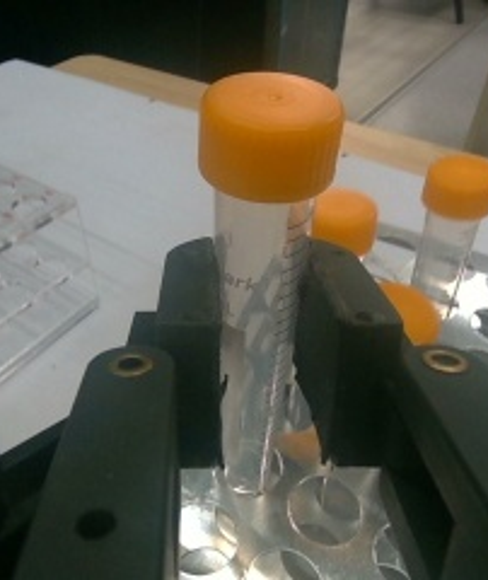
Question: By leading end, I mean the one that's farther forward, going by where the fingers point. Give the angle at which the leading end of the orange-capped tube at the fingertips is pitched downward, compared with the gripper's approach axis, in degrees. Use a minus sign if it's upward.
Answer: 69

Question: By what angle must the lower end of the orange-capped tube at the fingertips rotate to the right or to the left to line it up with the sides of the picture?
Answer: turn it 2° right

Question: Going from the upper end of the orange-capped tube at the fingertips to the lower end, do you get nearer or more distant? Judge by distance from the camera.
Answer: more distant

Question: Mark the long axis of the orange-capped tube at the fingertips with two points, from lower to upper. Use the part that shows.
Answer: 251,492 and 268,73

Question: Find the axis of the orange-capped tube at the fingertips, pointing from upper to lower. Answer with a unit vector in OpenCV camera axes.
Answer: x=-0.01, y=0.77, z=0.63

